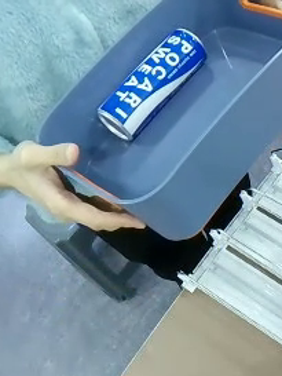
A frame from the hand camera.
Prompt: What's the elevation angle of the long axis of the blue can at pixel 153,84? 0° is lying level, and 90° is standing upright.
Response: 3°.

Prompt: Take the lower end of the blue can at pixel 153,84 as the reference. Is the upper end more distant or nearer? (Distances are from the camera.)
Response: More distant.

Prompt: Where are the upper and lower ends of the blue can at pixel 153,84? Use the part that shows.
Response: 199,39 and 109,130

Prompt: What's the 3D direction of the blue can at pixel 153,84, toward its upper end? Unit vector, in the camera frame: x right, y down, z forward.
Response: [0.63, -0.76, 0.19]

